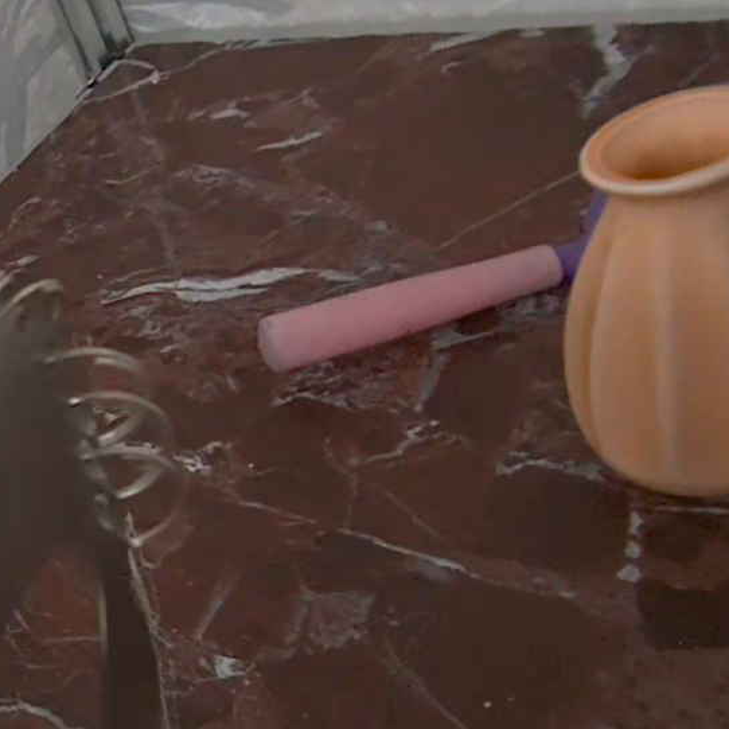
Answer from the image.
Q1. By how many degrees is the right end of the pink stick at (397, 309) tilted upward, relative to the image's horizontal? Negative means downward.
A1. 17

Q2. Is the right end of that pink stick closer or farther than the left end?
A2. farther

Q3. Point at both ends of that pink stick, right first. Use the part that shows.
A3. (560, 261) and (260, 350)

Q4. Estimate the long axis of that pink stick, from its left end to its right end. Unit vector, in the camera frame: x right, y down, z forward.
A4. [0.92, -0.28, 0.26]

